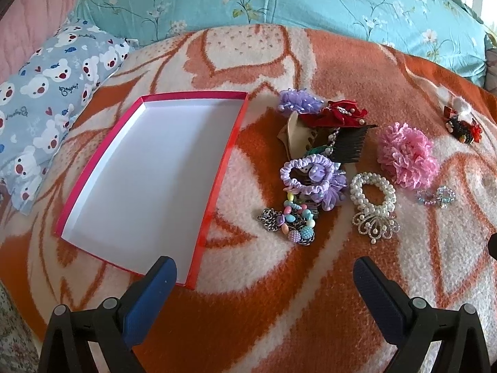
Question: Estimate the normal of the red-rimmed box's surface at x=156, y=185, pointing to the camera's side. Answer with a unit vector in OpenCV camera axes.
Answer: (-0.05, -0.57, -0.82)

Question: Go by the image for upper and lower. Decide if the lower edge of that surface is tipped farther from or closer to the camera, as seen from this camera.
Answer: Closer to the camera

